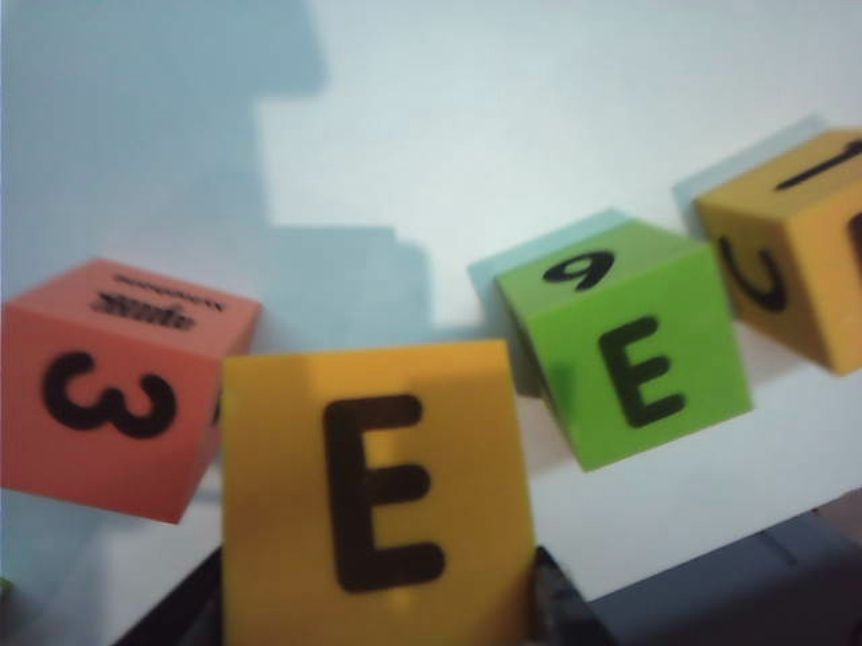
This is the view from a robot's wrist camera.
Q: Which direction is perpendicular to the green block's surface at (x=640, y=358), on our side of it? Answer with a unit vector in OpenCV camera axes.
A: [0.06, 0.29, -0.95]
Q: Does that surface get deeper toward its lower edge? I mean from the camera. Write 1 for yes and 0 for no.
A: 1
